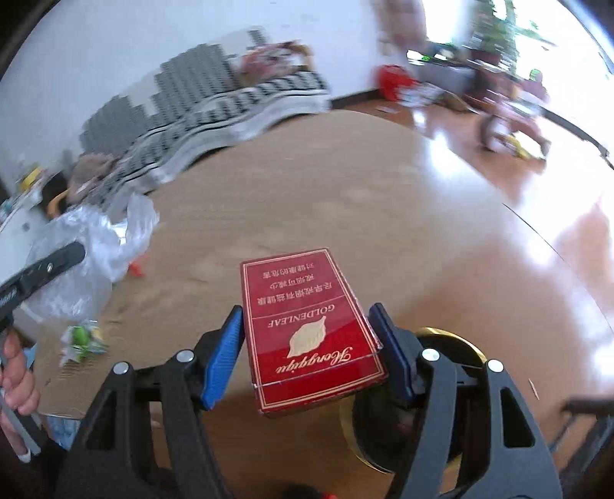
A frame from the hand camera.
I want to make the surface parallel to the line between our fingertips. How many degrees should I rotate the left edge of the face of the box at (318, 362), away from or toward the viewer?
Turn it 2° away from the viewer.

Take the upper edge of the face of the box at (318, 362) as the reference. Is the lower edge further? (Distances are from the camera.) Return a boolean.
False

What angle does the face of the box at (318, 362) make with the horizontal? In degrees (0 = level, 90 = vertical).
18°.

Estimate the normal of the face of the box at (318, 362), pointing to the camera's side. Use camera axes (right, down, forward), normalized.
x=0.03, y=-0.76, z=-0.65

